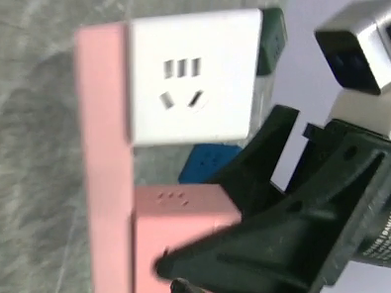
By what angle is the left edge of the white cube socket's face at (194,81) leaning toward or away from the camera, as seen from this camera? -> 8 degrees toward
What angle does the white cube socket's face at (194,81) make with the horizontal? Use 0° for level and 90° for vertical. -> 53 degrees
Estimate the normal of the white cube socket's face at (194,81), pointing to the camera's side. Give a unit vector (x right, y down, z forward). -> x=0.14, y=0.18, z=-0.97
